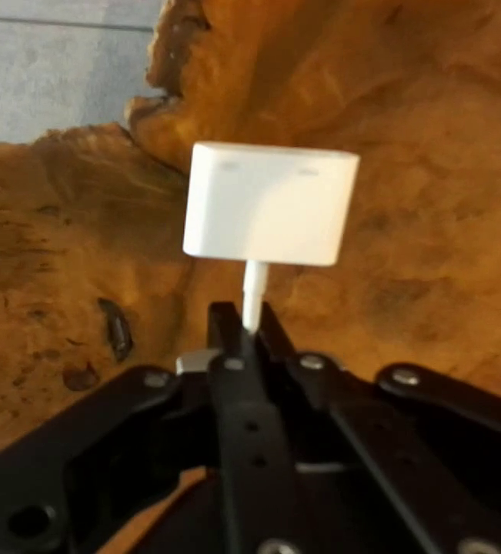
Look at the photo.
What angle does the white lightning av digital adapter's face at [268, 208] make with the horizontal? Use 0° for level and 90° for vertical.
6°.
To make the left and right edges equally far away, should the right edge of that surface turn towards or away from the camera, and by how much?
Turn it 7° towards the camera.
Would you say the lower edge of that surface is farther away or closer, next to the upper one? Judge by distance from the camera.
Farther away.
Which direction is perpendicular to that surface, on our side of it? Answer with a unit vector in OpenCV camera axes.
(0.09, 0.38, -0.92)
